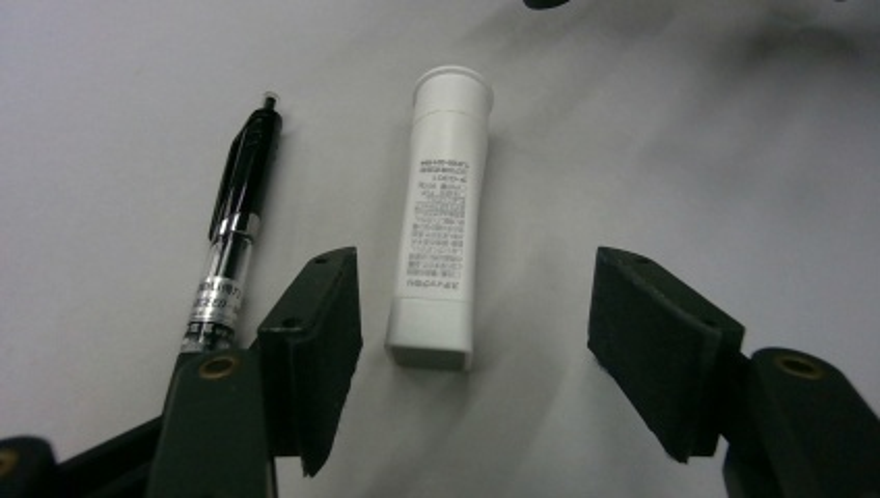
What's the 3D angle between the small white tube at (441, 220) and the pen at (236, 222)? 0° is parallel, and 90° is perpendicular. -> 8°
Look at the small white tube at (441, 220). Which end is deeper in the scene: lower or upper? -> upper
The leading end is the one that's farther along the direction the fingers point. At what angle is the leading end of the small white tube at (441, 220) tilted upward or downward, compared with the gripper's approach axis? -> 44° up
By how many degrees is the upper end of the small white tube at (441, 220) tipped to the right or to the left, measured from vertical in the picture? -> 6° right
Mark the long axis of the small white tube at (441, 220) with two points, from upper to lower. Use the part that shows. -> (458, 67) and (425, 367)
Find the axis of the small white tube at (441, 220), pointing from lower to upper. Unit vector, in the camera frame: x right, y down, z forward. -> (0.10, -0.88, 0.47)
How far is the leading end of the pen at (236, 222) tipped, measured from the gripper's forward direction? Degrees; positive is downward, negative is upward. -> -41
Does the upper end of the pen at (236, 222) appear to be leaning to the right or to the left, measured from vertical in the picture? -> right
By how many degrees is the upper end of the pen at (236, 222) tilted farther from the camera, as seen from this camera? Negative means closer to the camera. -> 35
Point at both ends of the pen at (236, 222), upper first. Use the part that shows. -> (267, 92) and (205, 354)
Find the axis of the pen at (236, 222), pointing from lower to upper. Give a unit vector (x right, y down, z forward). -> (-0.04, -0.85, 0.52)
